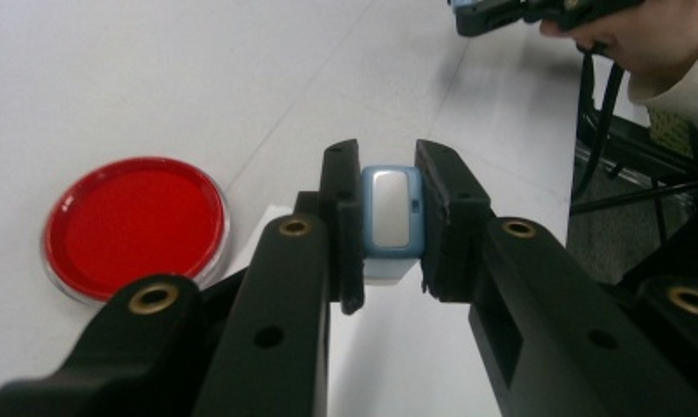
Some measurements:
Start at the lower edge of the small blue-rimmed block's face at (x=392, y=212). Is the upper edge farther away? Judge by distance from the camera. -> yes
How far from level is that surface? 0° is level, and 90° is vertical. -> 20°
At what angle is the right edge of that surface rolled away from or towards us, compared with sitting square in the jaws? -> away by 4°
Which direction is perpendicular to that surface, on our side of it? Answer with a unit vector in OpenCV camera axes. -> x=0.03, y=-0.21, z=-0.98
